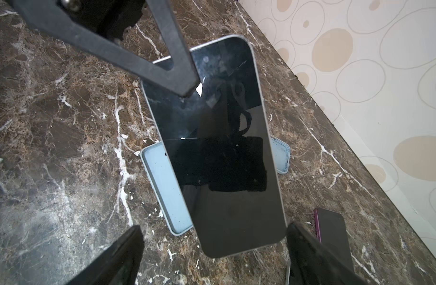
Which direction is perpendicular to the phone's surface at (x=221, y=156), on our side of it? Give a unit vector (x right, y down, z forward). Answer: [0.03, 0.26, -0.97]
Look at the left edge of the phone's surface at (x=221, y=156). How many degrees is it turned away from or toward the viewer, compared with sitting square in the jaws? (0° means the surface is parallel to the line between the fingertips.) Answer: 1° toward the viewer
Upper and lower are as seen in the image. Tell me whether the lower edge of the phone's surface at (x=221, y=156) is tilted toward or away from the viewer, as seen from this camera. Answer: away from the viewer
